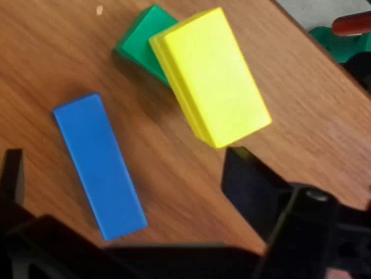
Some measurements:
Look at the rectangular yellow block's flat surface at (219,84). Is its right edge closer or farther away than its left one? Farther away
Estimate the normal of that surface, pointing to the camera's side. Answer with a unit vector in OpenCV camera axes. (0.22, 0.17, -0.96)
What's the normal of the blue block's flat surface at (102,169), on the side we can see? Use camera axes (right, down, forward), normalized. (0.24, 0.18, -0.95)
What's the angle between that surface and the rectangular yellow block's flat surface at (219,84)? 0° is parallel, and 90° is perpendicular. 1 degree
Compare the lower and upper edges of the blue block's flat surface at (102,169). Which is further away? Lower
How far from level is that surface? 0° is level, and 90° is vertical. 3 degrees
